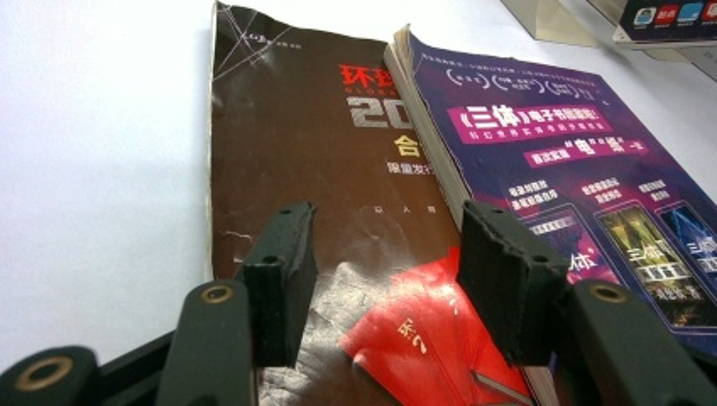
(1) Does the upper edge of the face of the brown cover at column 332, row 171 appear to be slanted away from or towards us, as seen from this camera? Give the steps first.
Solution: Normal (right, down, forward): x=0.27, y=-0.55, z=-0.79
Result: Away.
